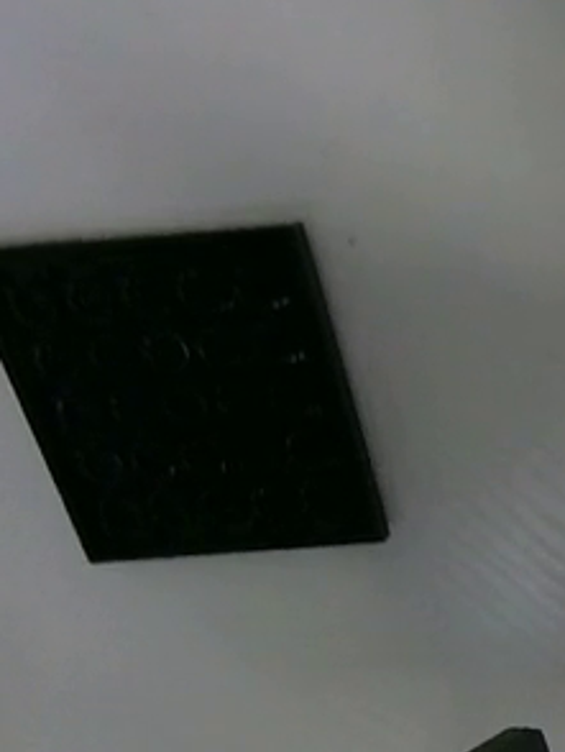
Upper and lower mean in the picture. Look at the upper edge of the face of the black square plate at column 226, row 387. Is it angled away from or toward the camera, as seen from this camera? Toward.
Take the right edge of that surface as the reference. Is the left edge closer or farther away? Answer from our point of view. Farther away.
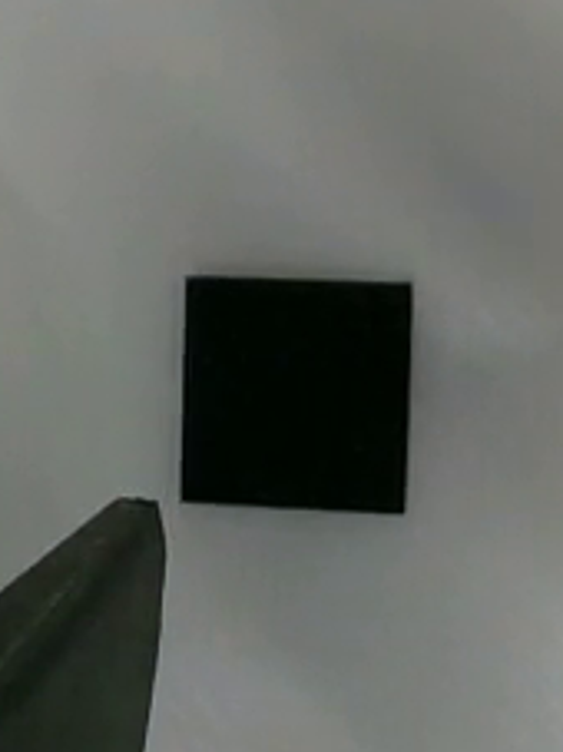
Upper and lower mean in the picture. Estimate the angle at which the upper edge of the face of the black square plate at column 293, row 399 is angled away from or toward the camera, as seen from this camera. 4 degrees toward.
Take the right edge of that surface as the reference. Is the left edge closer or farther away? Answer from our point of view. Farther away.
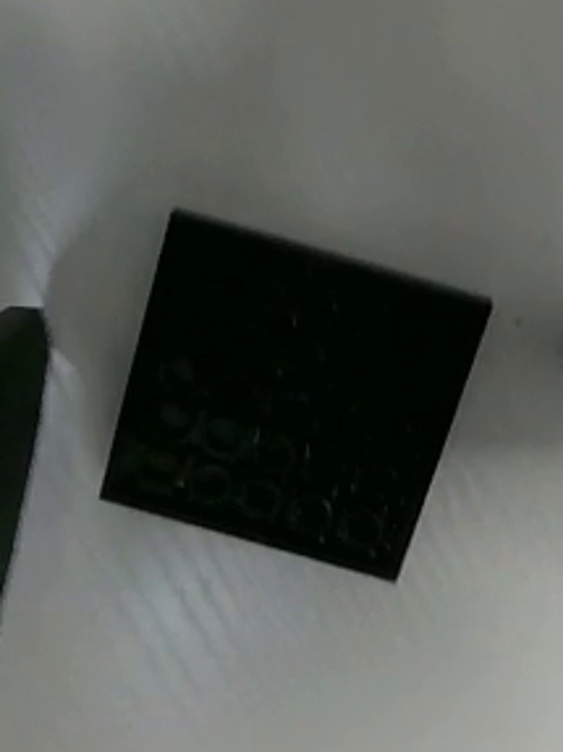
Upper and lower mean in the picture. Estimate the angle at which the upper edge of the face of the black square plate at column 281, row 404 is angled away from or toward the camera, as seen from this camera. 25 degrees toward.
